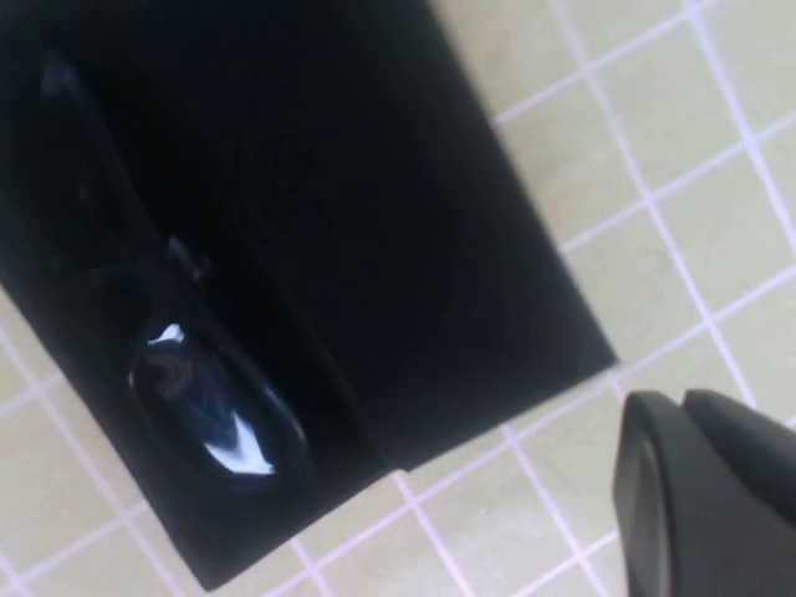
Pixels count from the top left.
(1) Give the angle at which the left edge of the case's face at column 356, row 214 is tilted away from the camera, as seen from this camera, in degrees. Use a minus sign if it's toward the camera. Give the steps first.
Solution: Normal (right, down, forward): x=0.05, y=0.18, z=-0.98
Result: 0
